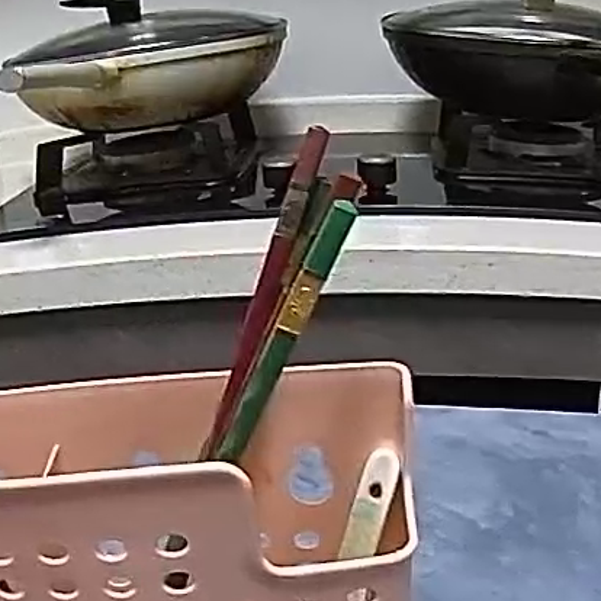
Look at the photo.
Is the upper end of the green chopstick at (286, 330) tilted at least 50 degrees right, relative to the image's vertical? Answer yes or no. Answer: no
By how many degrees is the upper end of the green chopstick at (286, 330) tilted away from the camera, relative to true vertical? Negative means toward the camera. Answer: 1
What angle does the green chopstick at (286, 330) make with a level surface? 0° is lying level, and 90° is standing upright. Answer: 62 degrees
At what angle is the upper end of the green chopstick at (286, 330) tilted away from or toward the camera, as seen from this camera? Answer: 19 degrees toward the camera
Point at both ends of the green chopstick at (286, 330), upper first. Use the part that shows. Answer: (348, 200) and (226, 461)
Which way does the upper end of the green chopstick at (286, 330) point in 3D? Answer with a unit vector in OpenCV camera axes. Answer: x=0.40, y=-0.87, z=-0.28
